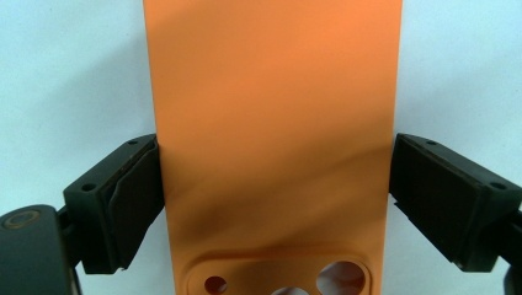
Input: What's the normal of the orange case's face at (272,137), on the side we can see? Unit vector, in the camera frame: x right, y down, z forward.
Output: x=0.02, y=0.22, z=-0.98
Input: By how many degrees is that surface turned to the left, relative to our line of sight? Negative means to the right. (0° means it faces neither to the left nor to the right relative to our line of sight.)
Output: -3
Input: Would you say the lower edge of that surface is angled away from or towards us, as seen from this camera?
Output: away
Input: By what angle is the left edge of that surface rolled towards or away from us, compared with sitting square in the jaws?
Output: towards by 1°
